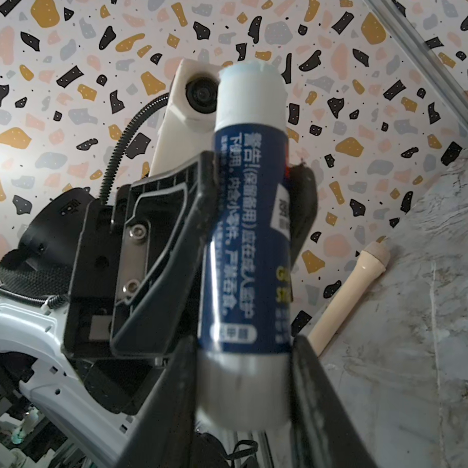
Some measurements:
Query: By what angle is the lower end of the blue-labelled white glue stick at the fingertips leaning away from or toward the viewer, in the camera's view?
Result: toward by 9°
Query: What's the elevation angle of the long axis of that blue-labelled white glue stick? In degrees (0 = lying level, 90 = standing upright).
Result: 40°
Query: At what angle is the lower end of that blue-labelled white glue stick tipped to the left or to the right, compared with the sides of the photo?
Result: left by 1°
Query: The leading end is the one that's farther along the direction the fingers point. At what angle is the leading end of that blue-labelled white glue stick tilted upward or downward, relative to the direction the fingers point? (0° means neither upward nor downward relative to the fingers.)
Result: up by 45°
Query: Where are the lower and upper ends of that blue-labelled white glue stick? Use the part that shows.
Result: <245, 430> and <254, 59>
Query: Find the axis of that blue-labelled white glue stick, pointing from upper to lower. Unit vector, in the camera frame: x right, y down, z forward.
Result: (-0.04, 0.99, -0.11)
